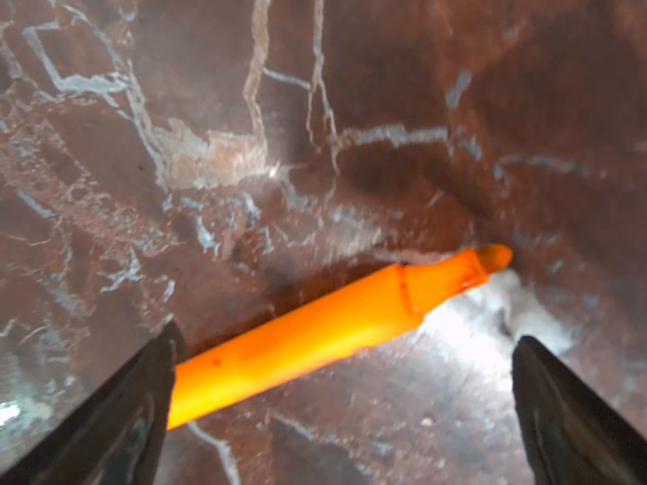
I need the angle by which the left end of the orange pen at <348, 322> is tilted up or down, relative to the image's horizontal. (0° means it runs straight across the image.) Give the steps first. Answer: Ends: left <164, 402>; right <510, 250>
Result: 24° down
